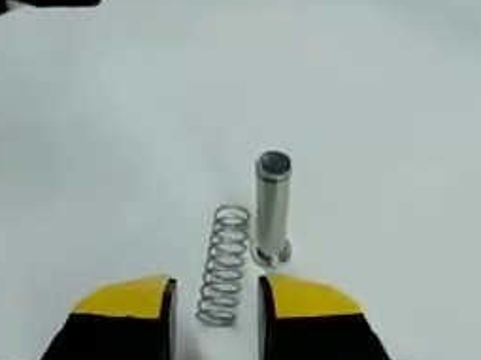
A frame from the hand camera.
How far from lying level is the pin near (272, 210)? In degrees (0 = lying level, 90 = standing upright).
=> 88 degrees.
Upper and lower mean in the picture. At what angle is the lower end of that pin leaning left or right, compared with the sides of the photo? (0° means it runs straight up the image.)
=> Left by 2 degrees.
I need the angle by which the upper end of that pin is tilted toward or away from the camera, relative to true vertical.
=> Toward the camera by 2 degrees.
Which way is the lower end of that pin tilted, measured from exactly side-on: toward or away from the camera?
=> Away from the camera.
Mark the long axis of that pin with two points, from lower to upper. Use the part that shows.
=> (269, 268) and (273, 151)
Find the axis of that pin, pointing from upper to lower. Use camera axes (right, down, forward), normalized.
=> [0.05, 0.64, 0.77]
